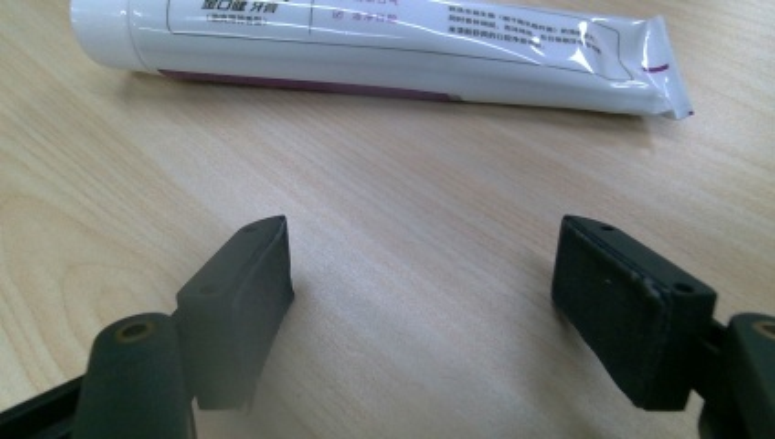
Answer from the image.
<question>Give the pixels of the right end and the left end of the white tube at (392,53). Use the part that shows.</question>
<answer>(707,69) and (75,39)</answer>
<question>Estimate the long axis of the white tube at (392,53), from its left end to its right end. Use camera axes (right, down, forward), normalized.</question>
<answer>(1.00, 0.05, 0.00)</answer>
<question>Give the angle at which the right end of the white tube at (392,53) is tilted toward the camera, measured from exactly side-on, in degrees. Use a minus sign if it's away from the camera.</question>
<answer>1</answer>
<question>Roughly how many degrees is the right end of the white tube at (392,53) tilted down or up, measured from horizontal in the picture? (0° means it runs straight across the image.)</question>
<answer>3° down</answer>
